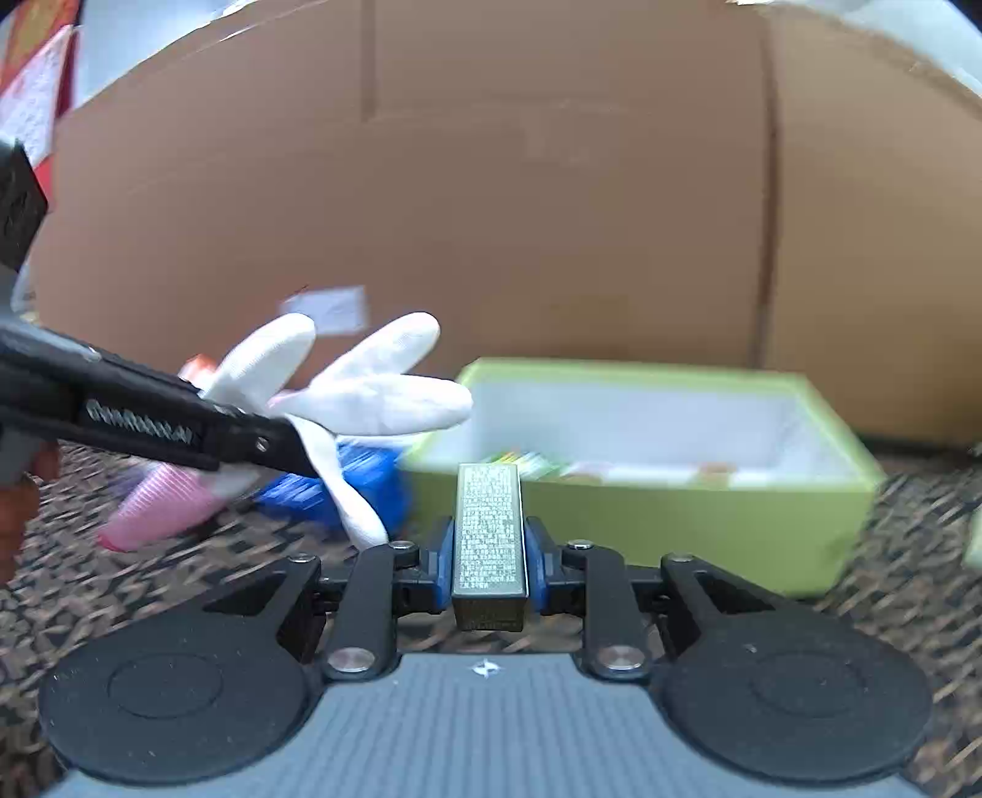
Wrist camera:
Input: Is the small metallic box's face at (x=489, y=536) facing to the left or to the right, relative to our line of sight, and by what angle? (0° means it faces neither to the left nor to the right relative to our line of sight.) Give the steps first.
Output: Normal (right, down, forward): (-0.07, -0.84, -0.54)
Result: 5° to the left.
